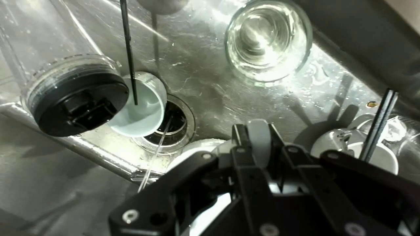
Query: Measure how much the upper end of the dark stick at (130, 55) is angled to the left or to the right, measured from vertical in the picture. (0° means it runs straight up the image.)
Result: To the left by 7 degrees
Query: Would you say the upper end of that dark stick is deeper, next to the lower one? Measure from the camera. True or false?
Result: False
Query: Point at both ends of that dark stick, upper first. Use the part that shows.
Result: (122, 0) and (136, 105)
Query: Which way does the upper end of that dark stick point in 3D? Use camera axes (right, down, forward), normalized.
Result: [0.01, -0.91, -0.42]
